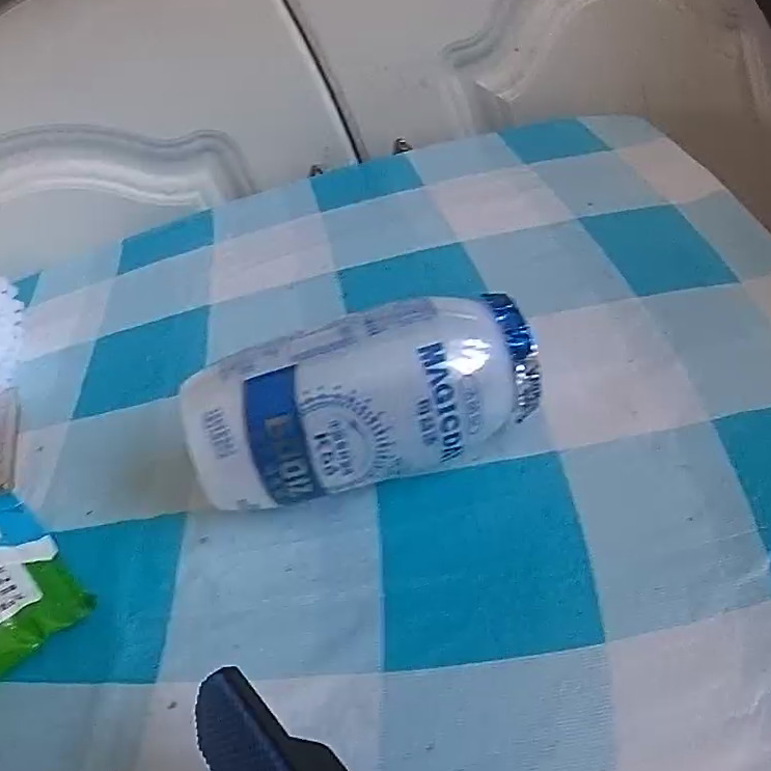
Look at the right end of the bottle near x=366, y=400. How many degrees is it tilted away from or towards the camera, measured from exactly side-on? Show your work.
Ends: right x=532, y=336; left x=193, y=462
Axis, left to right (right, down, forward): x=0.93, y=-0.34, z=0.14
Result: away by 7°

